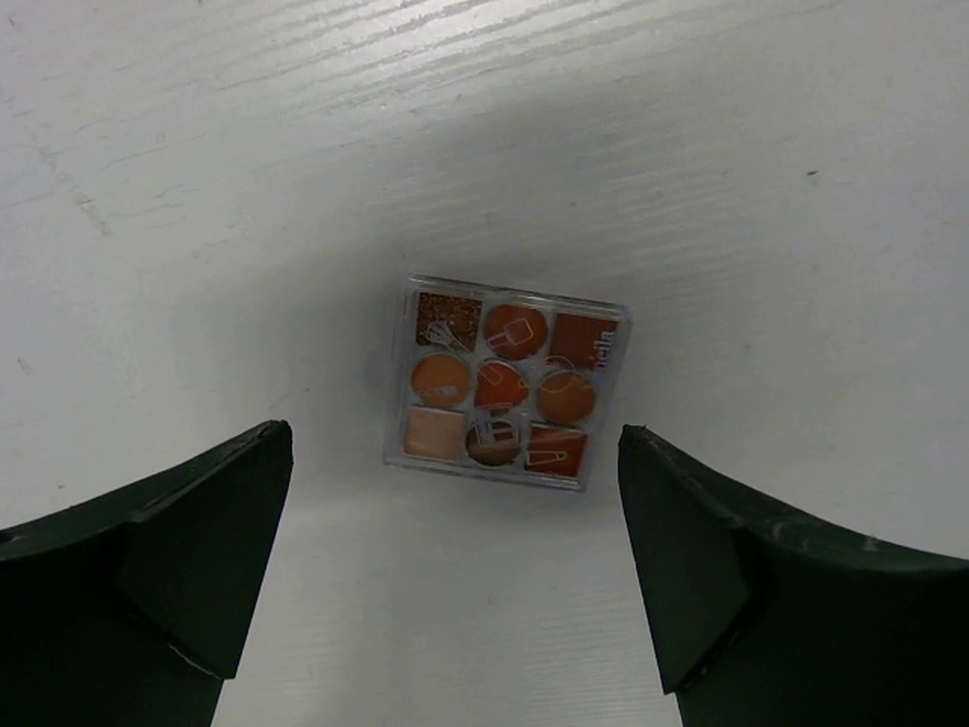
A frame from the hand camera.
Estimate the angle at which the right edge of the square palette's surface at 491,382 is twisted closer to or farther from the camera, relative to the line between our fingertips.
8 degrees closer
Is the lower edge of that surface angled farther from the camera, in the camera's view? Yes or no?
yes
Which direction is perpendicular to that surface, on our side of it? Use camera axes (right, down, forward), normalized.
(-0.13, 0.43, -0.89)
